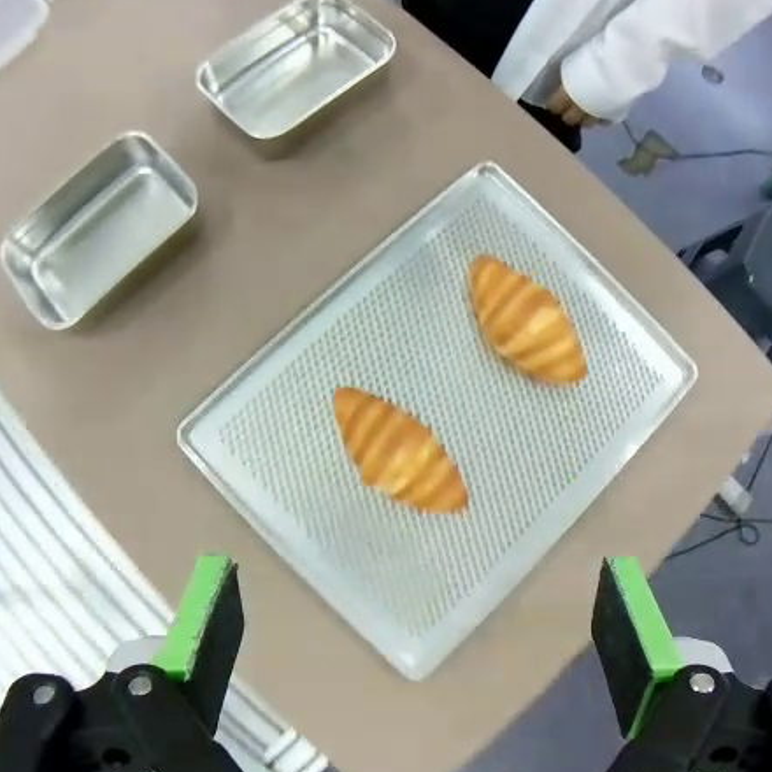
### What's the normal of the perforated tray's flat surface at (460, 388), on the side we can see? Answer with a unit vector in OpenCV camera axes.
[0.05, -0.18, -0.98]

